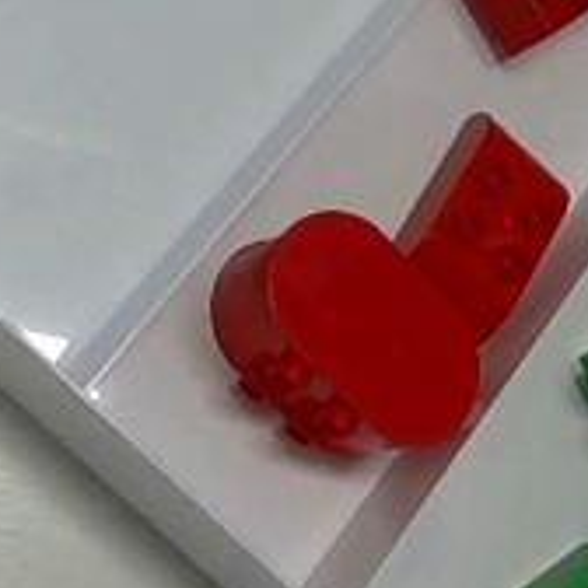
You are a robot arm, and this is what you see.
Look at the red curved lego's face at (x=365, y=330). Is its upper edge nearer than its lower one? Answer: No.
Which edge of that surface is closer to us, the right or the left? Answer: Left.
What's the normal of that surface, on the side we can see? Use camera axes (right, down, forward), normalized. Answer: [0.44, -0.18, -0.88]
